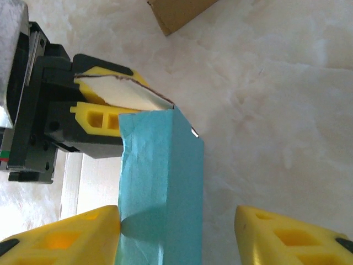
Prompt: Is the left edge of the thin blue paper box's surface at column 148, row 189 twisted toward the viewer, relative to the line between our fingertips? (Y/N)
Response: N

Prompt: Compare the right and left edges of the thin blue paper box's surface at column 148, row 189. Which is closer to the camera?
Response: Right.

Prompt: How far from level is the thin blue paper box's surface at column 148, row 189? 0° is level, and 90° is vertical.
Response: 7 deg.

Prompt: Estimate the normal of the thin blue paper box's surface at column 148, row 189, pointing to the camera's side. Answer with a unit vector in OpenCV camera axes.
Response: [-0.31, -0.24, -0.92]

